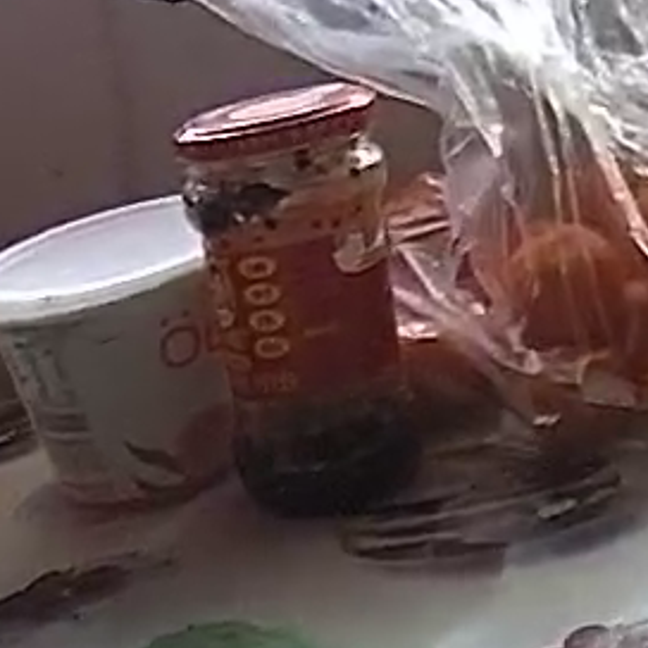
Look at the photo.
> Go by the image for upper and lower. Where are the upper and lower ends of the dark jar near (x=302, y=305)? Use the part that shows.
(x=284, y=92) and (x=327, y=519)
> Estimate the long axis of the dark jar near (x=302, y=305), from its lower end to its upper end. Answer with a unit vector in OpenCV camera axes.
[-0.12, -0.94, -0.32]
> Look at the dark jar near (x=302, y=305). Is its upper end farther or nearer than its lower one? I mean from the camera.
Nearer.
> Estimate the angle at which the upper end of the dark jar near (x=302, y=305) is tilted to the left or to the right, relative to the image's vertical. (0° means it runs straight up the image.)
Left by 6°.
